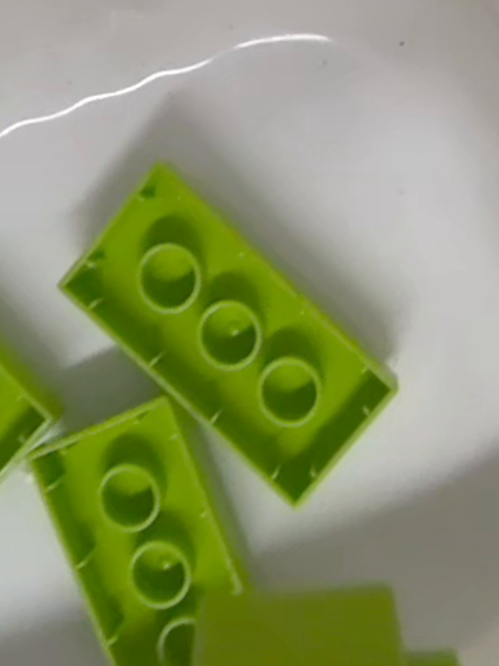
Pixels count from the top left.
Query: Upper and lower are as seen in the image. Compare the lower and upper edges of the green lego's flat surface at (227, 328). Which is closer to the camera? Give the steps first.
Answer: Normal (right, down, forward): [-0.15, 0.18, -0.97]
Result: upper
